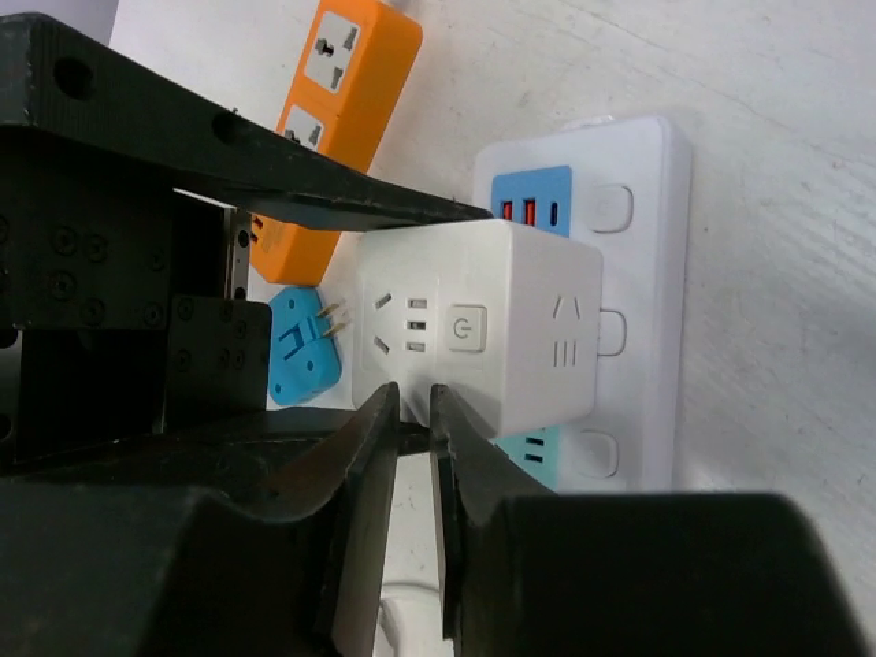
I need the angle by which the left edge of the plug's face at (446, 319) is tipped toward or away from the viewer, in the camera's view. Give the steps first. Normal (right, down, forward): [-0.59, 0.01, -0.81]
Result: 35 deg away
